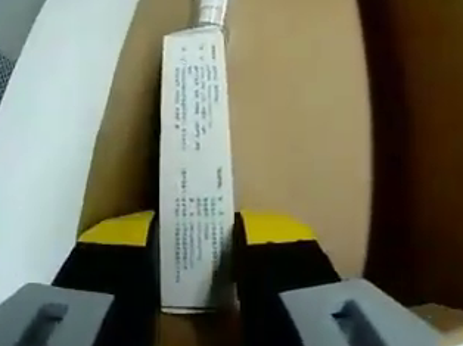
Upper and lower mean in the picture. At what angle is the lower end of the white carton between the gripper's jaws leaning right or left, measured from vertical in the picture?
right by 1°
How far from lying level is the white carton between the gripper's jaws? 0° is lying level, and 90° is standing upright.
1°
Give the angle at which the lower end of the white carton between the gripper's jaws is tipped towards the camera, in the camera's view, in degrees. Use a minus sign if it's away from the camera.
13
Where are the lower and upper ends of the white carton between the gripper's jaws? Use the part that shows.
(x=197, y=311) and (x=192, y=27)
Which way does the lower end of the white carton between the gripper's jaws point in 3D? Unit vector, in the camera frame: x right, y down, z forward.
[0.05, 0.99, -0.16]
